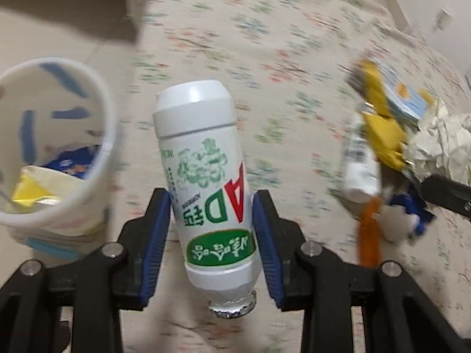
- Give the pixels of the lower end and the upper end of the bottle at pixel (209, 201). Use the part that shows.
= (233, 318) and (186, 82)
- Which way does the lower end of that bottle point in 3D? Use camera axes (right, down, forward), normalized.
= [0.18, 0.97, 0.18]
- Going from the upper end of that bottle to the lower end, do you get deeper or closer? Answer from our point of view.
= deeper
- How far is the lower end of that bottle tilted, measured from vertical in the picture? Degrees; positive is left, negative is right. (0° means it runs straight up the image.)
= -11
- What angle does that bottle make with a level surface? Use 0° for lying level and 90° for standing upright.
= 26°
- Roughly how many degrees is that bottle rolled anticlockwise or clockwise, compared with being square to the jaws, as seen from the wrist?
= 12° anticlockwise
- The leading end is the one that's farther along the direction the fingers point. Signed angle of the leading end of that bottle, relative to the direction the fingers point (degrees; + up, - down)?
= 75
